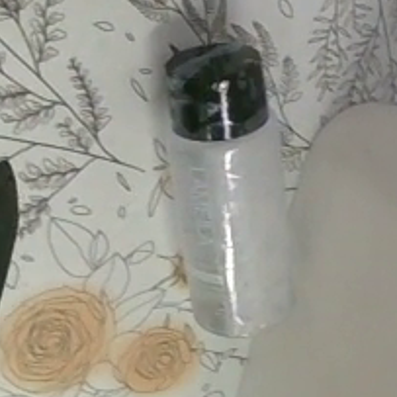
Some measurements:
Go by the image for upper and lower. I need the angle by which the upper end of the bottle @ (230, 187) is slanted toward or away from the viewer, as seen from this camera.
28 degrees toward
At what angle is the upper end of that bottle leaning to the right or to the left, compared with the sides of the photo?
6 degrees left
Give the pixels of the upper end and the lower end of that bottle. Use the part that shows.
(215, 44) and (245, 336)
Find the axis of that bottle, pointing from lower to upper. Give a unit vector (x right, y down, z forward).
[-0.11, -0.88, -0.46]
